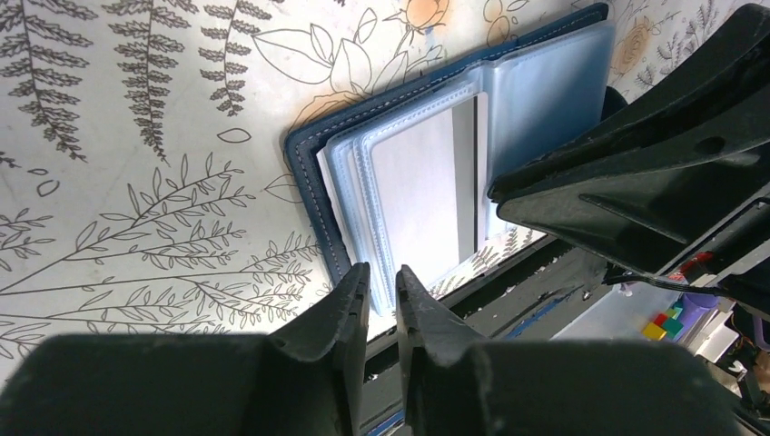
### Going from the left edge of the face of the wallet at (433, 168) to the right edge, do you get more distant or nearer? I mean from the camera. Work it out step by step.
Normal (right, down, forward): [0.53, 0.48, -0.70]
Result: More distant

